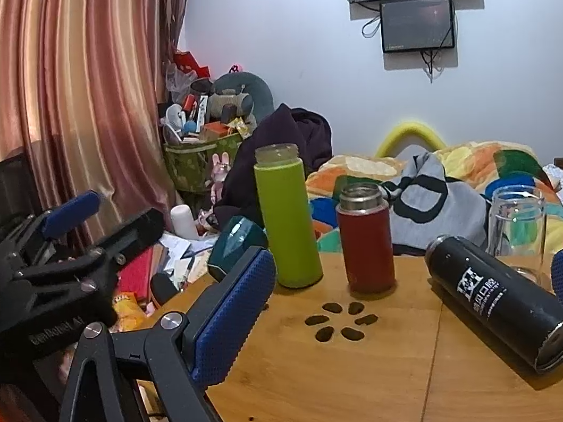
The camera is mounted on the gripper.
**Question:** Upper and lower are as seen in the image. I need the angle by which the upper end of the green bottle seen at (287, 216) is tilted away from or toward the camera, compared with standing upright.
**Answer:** 2° away.

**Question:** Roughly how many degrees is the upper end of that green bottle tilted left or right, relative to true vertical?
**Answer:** 0°.

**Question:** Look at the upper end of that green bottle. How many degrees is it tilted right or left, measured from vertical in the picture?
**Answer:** 11° left.

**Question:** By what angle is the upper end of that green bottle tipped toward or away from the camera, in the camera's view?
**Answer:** 19° toward.

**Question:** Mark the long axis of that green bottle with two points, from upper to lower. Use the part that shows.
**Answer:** (276, 144) and (303, 287)

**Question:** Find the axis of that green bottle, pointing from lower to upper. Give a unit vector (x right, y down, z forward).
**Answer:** [-0.17, -0.94, -0.29]

